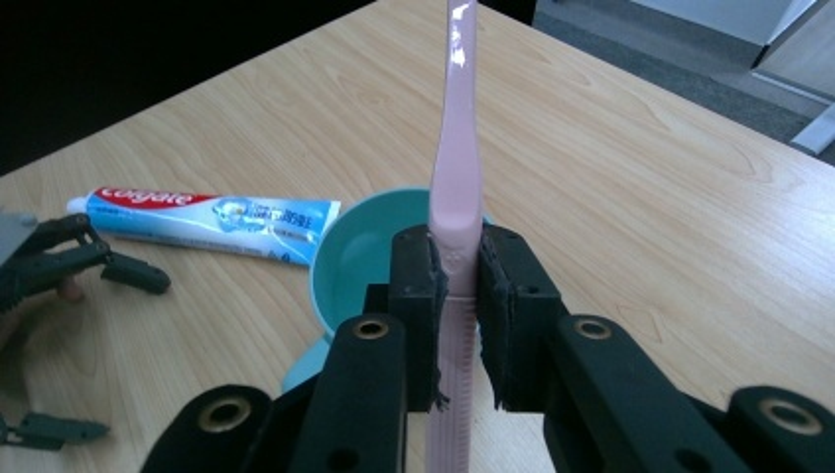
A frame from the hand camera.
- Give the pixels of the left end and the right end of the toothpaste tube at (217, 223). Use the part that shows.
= (67, 205) and (336, 237)
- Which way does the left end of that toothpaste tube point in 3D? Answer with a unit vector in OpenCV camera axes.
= x=-0.99, y=-0.11, z=0.06
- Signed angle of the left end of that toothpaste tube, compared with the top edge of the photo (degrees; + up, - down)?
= 7
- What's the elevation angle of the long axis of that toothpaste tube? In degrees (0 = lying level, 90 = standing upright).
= 5 degrees.
